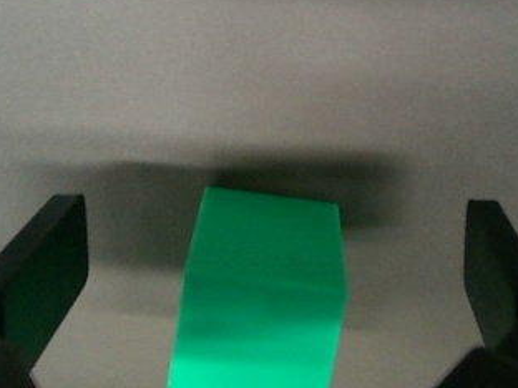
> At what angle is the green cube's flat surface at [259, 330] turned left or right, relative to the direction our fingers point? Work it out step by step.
Normal (right, down, forward): x=-0.04, y=0.35, z=-0.94
Fingers: x=0.09, y=-0.37, z=0.92
Result: 3 degrees right
